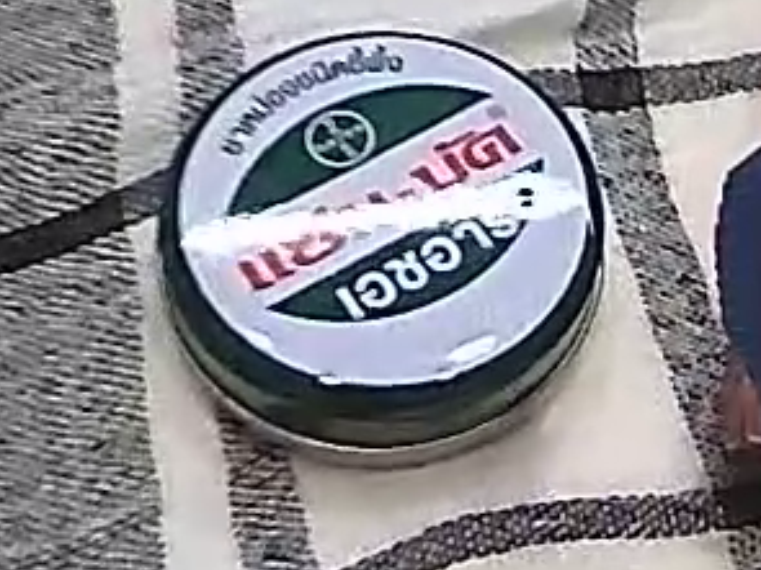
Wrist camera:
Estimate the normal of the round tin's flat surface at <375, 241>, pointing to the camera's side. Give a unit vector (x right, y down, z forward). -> (0.01, -0.46, -0.89)
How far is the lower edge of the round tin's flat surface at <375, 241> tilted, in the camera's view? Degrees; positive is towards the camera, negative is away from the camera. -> 29
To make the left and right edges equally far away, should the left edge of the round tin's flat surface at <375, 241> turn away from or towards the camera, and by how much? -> turn it away from the camera by 1°
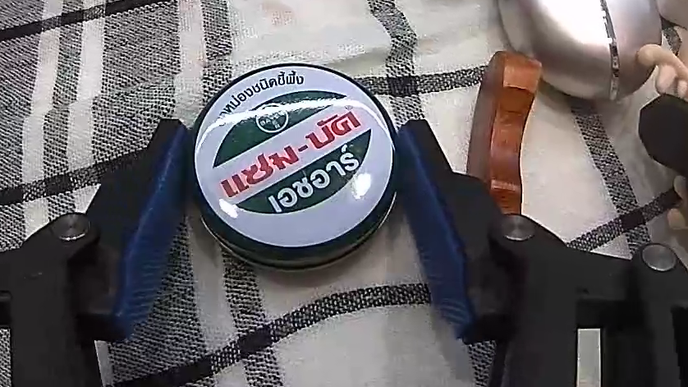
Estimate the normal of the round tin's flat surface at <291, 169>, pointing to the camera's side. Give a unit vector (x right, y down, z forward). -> (0.04, -0.30, -0.95)
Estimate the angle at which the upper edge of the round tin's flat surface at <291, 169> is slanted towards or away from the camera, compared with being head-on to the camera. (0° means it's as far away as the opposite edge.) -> away by 20°
